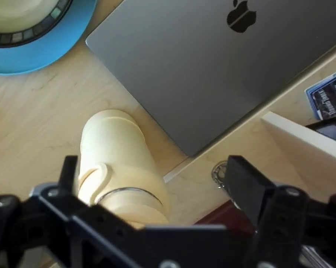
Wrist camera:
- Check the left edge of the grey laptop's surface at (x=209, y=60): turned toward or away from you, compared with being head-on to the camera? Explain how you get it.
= Normal (right, down, forward): x=0.25, y=0.35, z=-0.90
Result: Toward me
